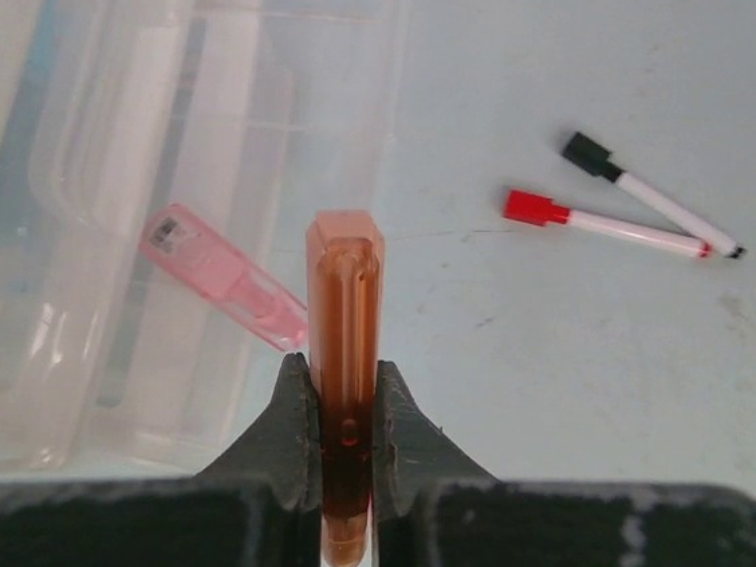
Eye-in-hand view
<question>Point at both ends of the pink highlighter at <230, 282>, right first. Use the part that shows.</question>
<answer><306, 339> and <149, 221></answer>
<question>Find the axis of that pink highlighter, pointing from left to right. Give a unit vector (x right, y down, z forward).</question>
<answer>x=0.81, y=0.58, z=-0.12</answer>
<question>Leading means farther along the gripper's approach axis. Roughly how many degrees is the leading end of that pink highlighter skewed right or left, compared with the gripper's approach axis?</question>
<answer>Left by 57 degrees</answer>
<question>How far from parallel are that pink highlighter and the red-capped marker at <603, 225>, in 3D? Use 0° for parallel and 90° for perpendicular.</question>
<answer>20 degrees</answer>
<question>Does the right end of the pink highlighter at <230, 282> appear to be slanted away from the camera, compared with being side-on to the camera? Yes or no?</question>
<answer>No</answer>
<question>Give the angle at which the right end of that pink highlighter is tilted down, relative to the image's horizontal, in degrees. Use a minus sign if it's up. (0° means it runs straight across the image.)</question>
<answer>37</answer>
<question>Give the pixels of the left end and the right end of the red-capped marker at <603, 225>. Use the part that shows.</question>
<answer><506, 201> and <711, 252></answer>
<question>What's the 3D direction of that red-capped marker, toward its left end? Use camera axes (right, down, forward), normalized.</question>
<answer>x=-0.96, y=-0.26, z=0.13</answer>
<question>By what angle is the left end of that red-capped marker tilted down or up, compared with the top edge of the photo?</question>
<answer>Up by 14 degrees</answer>
